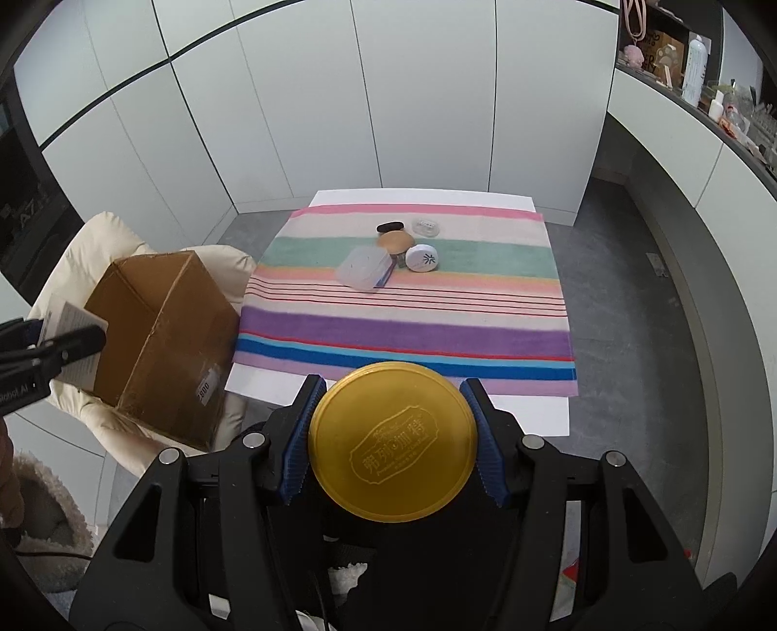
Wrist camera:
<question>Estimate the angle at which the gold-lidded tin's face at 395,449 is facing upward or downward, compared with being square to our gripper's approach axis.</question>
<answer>31° upward</answer>
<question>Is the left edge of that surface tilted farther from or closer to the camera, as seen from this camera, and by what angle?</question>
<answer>3° closer to the camera</answer>
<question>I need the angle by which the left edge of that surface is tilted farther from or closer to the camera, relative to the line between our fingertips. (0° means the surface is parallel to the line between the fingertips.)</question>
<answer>1° closer to the camera</answer>
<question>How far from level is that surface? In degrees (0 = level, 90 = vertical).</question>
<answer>20°</answer>
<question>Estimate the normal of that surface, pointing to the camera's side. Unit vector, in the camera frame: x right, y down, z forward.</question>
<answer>x=0.02, y=-0.25, z=-0.97</answer>
